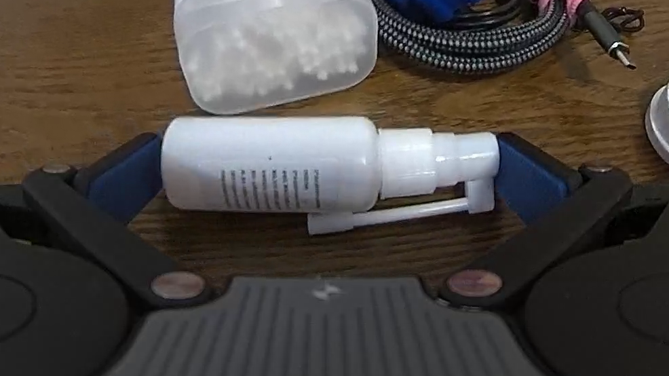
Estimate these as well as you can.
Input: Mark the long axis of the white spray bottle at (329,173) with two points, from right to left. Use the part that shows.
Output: (500,173) and (159,160)
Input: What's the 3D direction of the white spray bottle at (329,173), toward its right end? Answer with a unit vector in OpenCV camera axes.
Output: x=0.99, y=0.03, z=0.15
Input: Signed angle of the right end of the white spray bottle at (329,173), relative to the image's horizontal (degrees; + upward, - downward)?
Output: -2
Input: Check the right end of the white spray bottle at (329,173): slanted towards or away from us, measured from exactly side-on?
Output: Away.
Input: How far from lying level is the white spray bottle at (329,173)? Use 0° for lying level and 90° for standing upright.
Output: 10°.
